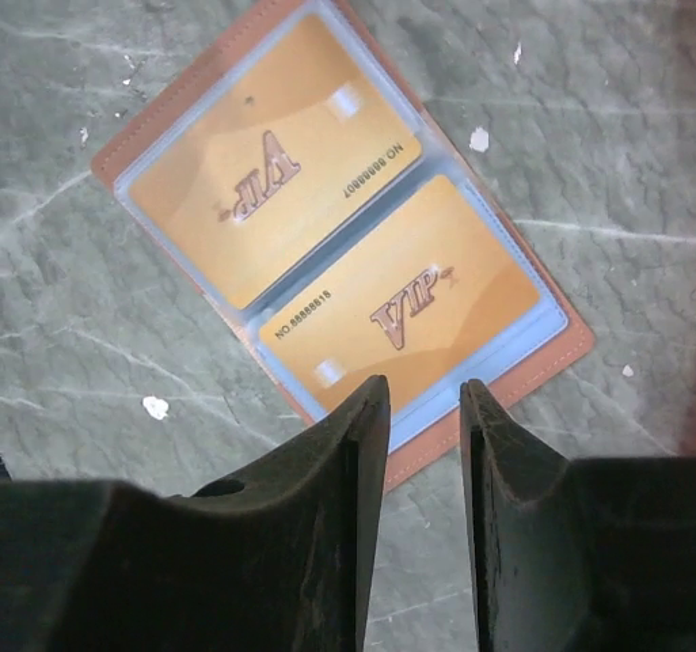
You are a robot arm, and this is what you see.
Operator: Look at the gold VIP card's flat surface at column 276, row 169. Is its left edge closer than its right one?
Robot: No
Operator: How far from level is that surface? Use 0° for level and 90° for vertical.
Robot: 4 degrees
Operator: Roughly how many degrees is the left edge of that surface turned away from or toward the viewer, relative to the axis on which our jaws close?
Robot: 0 degrees
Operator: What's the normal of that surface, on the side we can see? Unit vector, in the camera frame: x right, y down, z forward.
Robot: [-0.17, 0.25, -0.95]
